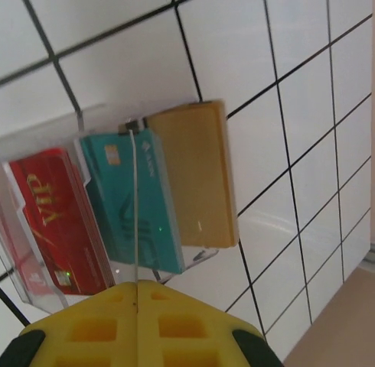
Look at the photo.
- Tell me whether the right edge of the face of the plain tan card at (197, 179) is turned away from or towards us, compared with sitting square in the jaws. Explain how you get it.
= Normal (right, down, forward): x=-0.20, y=0.45, z=-0.87
Line between the fingertips: x=0.98, y=-0.02, z=0.17
Result: towards us
